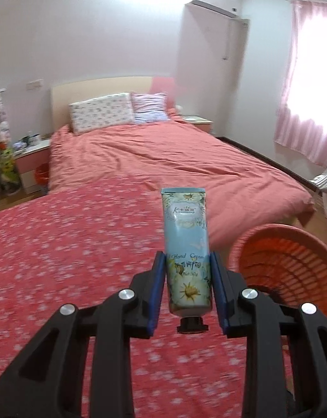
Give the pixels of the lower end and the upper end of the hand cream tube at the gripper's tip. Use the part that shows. (191, 333) and (182, 187)
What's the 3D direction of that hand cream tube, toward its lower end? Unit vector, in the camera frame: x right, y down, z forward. [-0.01, 0.82, -0.57]
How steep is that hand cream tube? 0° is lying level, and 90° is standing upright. 19°.
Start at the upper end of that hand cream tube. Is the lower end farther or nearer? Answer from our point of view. Nearer.
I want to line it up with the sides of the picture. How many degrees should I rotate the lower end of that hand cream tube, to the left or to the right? Turn it left by 4°.
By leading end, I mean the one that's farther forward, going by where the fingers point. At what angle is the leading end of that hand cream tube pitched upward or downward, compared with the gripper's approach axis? Up by 41°.
